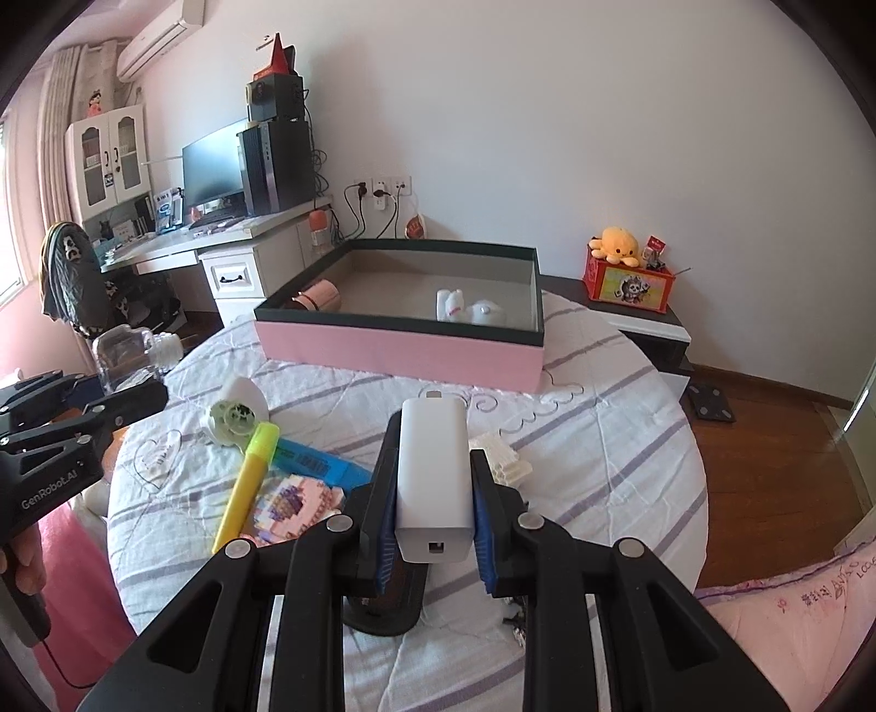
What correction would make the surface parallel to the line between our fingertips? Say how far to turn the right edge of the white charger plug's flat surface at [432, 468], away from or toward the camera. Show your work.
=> Normal (right, down, forward): [-0.03, -0.77, -0.64]
Line between the fingertips: [1.00, 0.00, 0.02]
Result: turn it away from the camera by 3 deg
